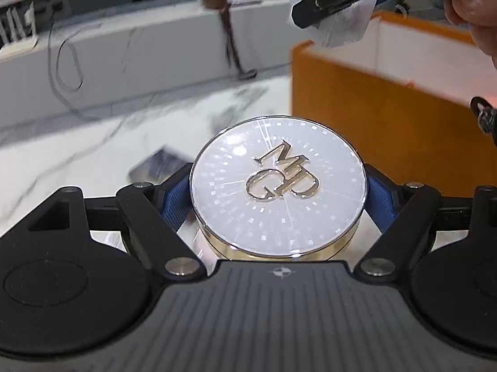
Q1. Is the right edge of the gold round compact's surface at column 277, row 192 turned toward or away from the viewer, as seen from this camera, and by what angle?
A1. 1° toward

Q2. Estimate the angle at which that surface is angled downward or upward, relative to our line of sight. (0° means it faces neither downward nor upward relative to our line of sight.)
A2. 31° up

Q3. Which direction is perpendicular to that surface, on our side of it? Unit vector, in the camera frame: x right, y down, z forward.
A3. x=-0.08, y=-0.54, z=-0.84

